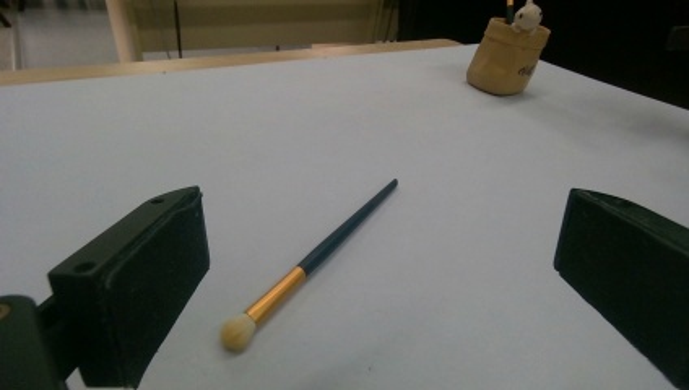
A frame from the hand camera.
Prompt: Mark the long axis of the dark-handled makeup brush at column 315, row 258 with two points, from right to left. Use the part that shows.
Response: column 396, row 180 and column 224, row 346

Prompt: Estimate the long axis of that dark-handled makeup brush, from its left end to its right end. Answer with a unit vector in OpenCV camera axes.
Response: (0.54, -0.44, 0.72)

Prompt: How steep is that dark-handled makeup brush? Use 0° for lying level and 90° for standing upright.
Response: 1 degree

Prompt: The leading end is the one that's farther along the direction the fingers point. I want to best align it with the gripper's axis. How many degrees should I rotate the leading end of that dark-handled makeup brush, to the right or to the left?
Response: turn it 33 degrees to the left

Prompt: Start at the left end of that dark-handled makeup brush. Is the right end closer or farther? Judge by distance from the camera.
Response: farther

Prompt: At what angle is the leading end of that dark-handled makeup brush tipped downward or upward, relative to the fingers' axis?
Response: 14 degrees upward

